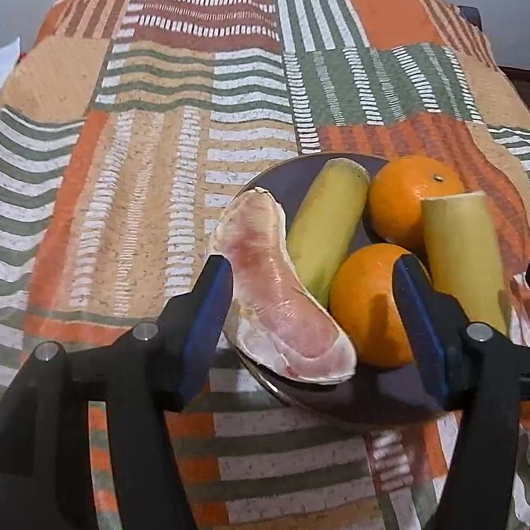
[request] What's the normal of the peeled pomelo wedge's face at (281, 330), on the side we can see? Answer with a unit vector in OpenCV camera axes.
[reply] (-0.24, -0.31, -0.92)
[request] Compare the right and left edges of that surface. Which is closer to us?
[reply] right
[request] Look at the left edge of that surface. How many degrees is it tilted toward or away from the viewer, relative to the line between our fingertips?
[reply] 8° away
